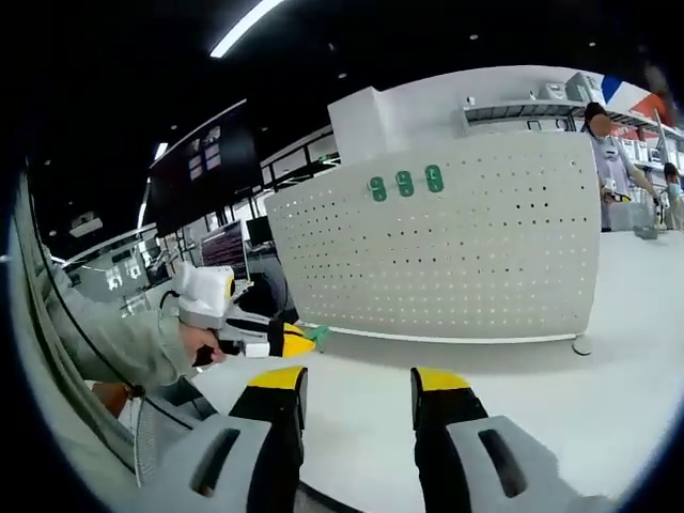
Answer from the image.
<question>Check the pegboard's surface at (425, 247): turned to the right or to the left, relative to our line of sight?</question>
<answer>Left</answer>
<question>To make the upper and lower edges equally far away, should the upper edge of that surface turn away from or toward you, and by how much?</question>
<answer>Turn it away from me by 16°</answer>
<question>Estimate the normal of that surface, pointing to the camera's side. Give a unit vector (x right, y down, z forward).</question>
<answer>[-0.53, 0.31, -0.78]</answer>
